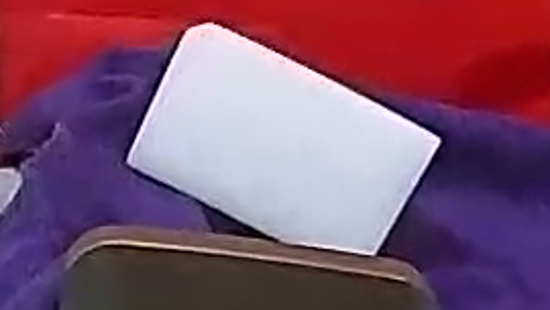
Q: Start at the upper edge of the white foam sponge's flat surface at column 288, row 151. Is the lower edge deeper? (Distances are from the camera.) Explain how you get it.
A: Normal (right, down, forward): [-0.17, 0.19, -0.97]
Result: yes
